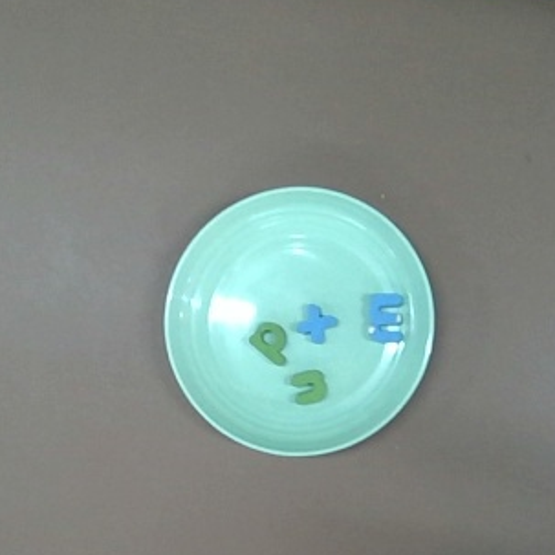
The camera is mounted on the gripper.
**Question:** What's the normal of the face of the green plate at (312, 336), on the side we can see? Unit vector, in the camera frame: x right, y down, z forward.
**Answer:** [-0.05, -0.11, -0.99]

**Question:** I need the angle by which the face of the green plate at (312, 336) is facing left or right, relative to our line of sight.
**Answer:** 0°

